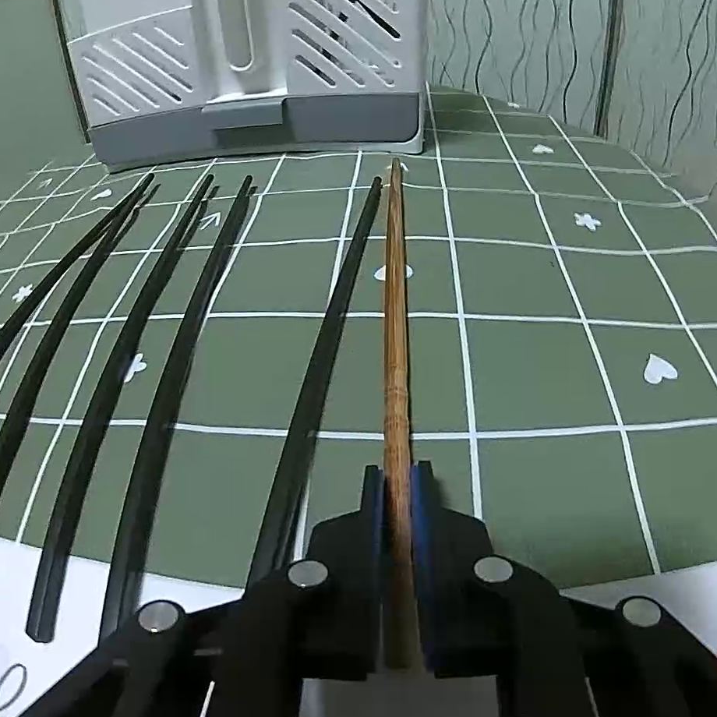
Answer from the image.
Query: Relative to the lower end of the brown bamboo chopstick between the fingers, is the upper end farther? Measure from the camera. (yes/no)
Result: Yes.
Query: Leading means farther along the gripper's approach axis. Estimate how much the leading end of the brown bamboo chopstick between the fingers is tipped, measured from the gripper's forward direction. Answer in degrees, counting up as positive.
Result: 34
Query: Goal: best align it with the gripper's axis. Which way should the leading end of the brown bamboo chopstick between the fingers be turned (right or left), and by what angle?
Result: 0°.
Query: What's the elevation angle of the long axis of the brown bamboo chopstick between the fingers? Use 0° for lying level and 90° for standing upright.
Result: 0°.
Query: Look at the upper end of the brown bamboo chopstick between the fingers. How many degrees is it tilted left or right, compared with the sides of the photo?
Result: 1° left.
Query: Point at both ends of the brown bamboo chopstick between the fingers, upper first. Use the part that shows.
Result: (393,159) and (400,668)
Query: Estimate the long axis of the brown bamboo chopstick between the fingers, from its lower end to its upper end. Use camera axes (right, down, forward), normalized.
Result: [0.04, -0.74, 0.67]
